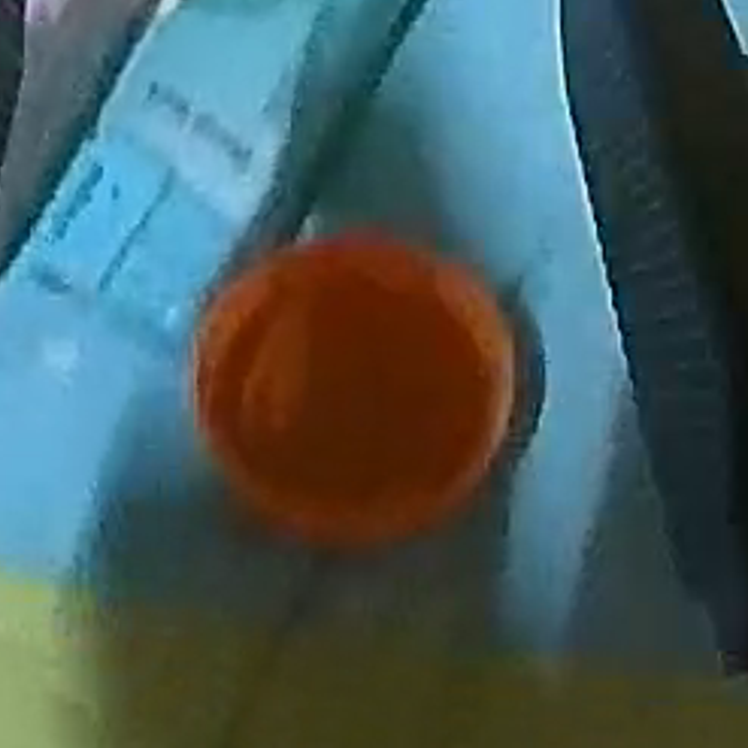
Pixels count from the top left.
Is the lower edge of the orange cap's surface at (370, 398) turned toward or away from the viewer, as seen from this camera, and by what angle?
2° toward.

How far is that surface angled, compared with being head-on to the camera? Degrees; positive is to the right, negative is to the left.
-8

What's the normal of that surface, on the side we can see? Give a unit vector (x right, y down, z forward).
[-0.14, -0.04, -0.99]

